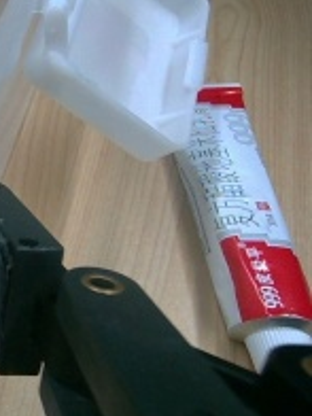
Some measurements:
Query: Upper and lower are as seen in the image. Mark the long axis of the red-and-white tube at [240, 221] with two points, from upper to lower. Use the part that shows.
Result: [205, 85] and [280, 368]
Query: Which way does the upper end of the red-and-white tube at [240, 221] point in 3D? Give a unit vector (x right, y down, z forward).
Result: x=-0.09, y=-0.78, z=0.61
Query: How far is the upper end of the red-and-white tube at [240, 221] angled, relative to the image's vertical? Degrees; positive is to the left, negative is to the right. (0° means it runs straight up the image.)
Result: 15
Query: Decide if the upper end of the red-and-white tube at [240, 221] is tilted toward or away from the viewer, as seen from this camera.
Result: Away.
